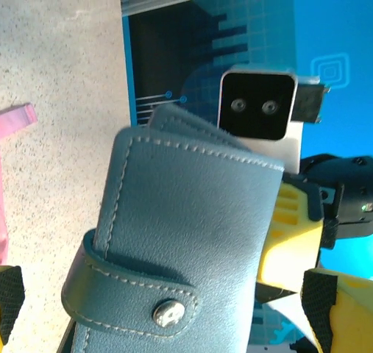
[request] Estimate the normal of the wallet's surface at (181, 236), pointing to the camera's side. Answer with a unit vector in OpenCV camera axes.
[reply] x=0.31, y=0.13, z=-0.94
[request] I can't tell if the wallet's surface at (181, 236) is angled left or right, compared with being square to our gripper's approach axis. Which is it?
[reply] Right.
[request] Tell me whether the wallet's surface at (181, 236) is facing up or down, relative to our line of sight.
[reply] Down.
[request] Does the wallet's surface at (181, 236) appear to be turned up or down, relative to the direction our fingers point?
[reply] Up.
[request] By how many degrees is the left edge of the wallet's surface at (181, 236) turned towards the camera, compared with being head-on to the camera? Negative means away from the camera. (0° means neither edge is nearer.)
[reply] 18
